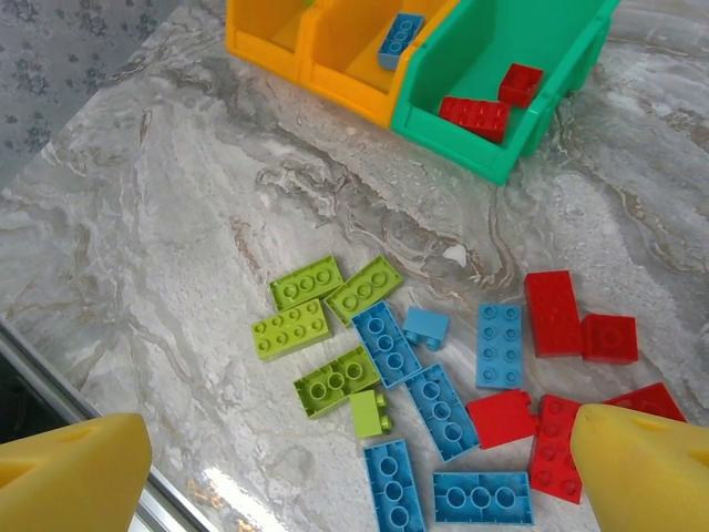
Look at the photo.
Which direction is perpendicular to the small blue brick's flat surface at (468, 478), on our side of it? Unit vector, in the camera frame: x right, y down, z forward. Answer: [-0.18, -0.51, -0.84]
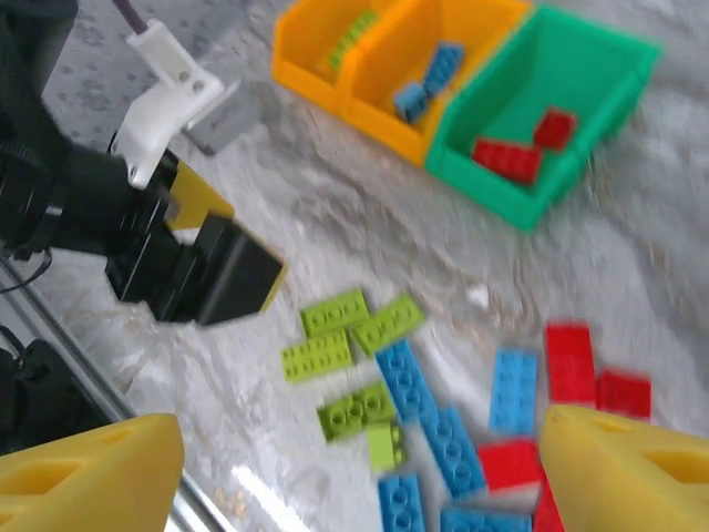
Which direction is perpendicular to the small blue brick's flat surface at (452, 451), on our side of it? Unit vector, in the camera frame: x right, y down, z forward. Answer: [-0.27, -0.38, -0.88]
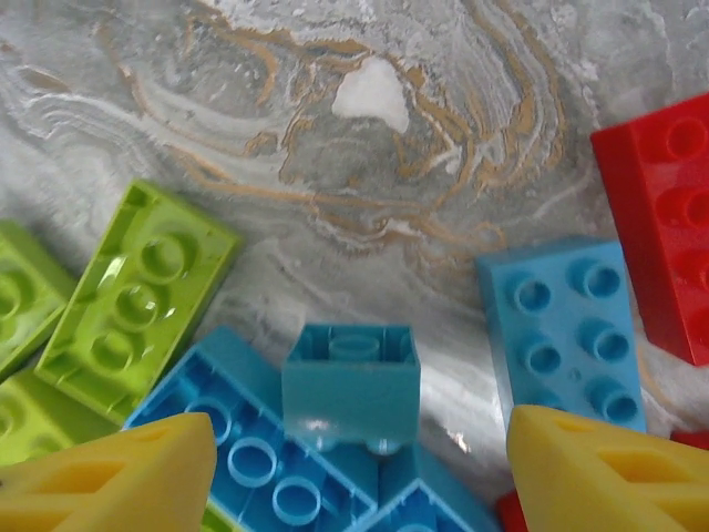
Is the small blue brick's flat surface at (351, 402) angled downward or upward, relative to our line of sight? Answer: down
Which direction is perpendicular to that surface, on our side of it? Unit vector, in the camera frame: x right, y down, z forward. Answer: [-0.05, 0.15, -0.99]
